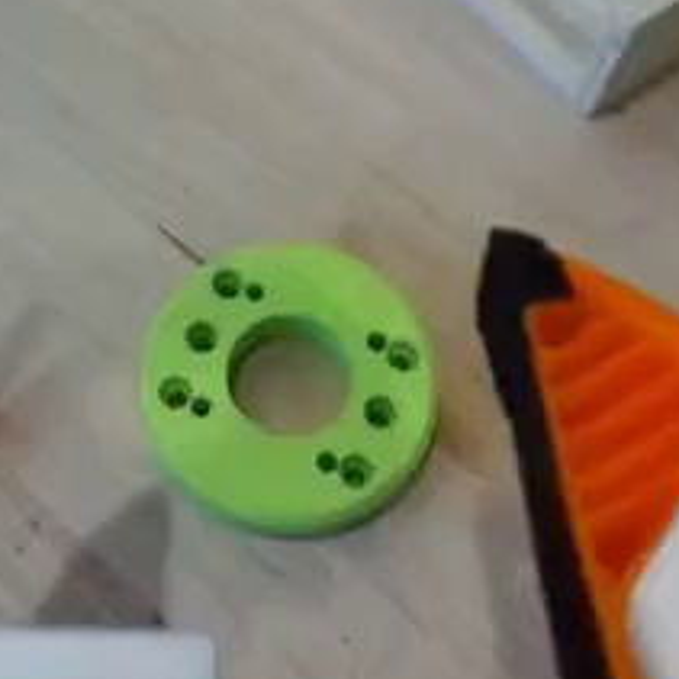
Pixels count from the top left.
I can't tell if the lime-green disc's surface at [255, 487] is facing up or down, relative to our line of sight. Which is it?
Up
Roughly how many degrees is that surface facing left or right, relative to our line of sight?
0 deg
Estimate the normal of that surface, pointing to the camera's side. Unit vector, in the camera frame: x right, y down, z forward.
(0.07, -0.34, -0.94)
